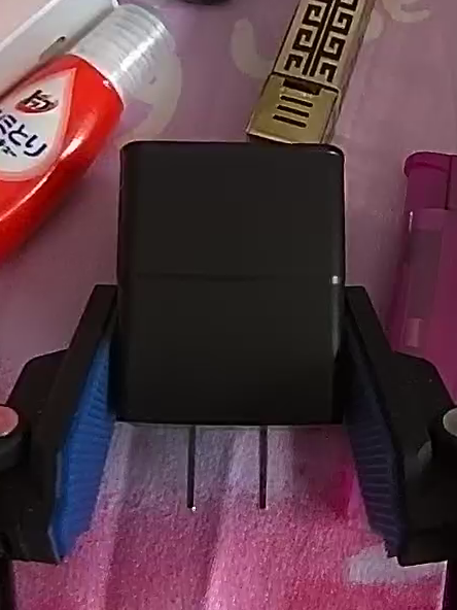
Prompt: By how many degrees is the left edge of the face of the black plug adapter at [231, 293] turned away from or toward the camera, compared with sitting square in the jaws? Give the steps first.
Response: Normal (right, down, forward): (-0.04, -0.07, -1.00)
Line between the fingertips: (1.00, 0.00, 0.01)
Result: Away from the camera by 3°

